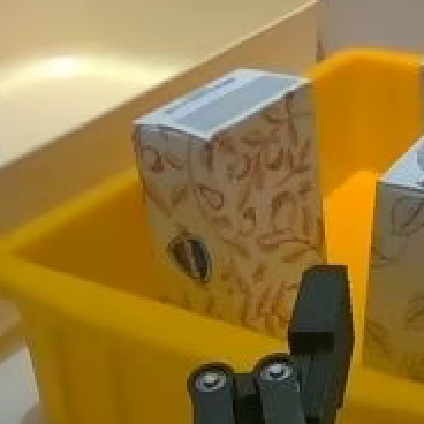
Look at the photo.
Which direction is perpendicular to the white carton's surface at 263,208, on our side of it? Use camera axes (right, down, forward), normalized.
(0.76, 0.19, -0.63)
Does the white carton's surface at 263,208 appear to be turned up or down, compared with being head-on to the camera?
down
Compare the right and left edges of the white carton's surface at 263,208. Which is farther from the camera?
the right edge
